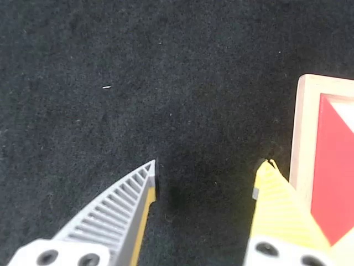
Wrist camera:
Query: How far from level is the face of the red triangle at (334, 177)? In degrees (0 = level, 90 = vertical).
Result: 2°.
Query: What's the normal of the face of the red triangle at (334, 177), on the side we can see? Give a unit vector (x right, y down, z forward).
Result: x=0.06, y=-0.09, z=-0.99
